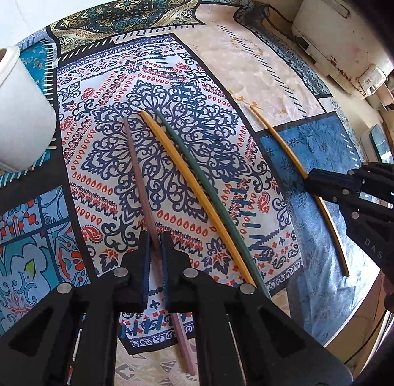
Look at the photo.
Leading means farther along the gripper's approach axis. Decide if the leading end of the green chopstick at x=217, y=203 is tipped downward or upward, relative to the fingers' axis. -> Up.
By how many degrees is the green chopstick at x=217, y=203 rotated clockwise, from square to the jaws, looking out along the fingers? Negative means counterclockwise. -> -33
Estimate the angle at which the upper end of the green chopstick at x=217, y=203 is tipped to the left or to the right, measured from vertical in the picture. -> Left by 30 deg.
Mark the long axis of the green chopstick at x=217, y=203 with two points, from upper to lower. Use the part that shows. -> x=155, y=110 and x=267, y=301
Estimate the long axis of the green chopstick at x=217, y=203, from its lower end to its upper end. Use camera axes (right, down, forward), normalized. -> [-0.52, -0.85, 0.10]
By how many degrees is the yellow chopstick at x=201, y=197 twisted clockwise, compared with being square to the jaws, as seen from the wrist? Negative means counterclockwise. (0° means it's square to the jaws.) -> -34
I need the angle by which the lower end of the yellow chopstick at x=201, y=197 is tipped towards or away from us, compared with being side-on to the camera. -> Towards by 4 deg.
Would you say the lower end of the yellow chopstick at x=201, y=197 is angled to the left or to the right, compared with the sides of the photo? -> Right.
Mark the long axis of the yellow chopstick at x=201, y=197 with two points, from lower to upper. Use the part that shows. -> x=253, y=288 and x=143, y=110
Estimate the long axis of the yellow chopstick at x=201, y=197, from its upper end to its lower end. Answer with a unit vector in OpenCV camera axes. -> [0.53, 0.84, -0.08]
